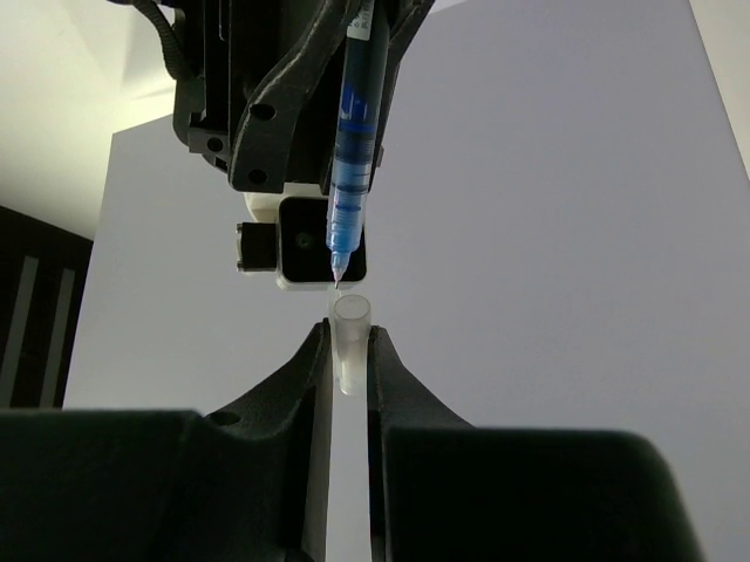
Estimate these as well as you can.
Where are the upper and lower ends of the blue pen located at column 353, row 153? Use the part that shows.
column 373, row 0 and column 336, row 286
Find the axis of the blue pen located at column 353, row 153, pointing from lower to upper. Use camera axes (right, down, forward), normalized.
x=0.15, y=-0.85, z=-0.50
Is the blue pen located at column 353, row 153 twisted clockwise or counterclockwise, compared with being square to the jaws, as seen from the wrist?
CW
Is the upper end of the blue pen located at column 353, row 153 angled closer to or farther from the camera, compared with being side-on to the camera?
Closer
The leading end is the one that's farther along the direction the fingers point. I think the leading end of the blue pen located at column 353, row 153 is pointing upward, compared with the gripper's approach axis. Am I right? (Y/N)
Y
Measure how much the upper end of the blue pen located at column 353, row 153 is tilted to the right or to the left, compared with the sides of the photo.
7 degrees right
